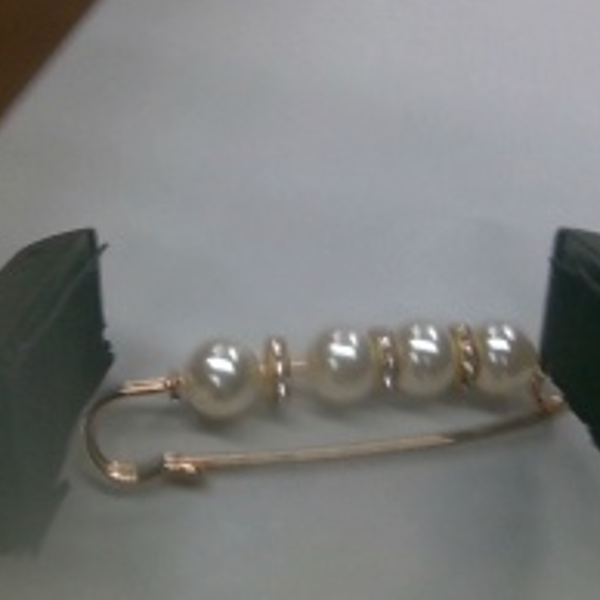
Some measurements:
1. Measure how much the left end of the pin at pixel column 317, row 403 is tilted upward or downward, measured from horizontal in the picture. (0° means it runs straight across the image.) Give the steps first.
Ends: left column 84, row 437; right column 555, row 367
Result: down by 9 degrees
